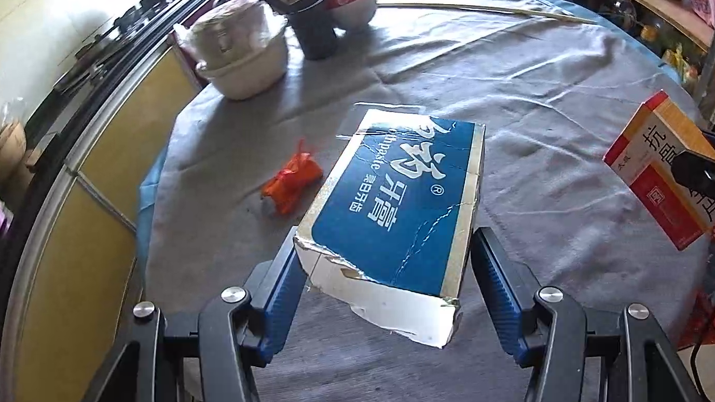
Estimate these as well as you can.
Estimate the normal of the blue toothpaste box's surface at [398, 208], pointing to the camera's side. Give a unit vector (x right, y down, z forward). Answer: [-0.05, -0.62, -0.79]
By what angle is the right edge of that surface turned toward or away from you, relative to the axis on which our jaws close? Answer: 0°
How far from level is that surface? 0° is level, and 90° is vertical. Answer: 14°
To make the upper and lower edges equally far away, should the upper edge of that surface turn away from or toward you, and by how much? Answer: Turn it 37° toward me
